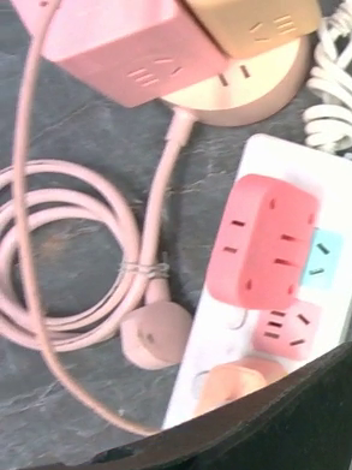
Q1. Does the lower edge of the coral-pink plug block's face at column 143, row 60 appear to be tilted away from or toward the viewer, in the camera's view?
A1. away

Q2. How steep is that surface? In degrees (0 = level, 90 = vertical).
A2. 89°

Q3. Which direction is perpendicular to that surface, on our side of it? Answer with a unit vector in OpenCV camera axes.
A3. [0.39, 0.88, -0.27]

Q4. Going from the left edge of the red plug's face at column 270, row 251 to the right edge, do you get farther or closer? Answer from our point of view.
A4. farther

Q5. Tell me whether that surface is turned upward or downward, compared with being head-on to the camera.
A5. down

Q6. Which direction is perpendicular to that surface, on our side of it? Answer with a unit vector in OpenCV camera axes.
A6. [0.74, 0.22, -0.64]

